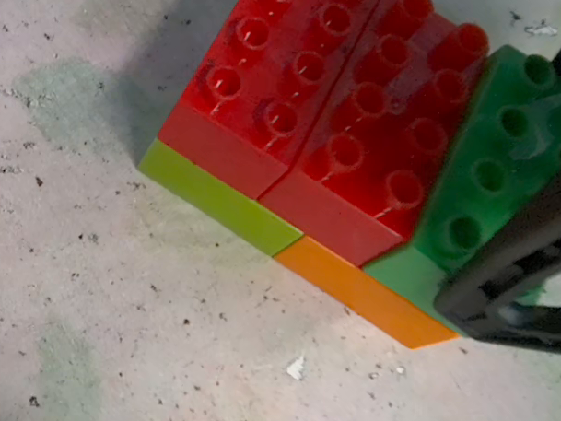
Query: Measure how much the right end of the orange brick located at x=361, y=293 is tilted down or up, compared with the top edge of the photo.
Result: 34 degrees down
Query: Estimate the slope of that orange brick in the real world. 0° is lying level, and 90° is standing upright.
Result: 0 degrees
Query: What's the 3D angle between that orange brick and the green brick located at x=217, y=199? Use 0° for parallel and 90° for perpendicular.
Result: 2 degrees
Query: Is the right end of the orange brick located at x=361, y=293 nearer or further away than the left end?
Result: Further away
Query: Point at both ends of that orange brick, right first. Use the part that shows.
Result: x=446, y=351 and x=285, y=242
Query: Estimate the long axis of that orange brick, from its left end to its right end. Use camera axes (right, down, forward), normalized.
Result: x=0.81, y=0.55, z=0.21
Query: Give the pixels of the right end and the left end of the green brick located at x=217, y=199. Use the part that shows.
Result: x=292, y=248 and x=146, y=154
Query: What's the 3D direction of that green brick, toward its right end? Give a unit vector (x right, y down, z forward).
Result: x=0.82, y=0.54, z=0.18
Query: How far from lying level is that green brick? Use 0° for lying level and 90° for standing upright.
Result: 2 degrees
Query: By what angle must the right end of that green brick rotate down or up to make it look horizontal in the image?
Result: Turn it 33 degrees up
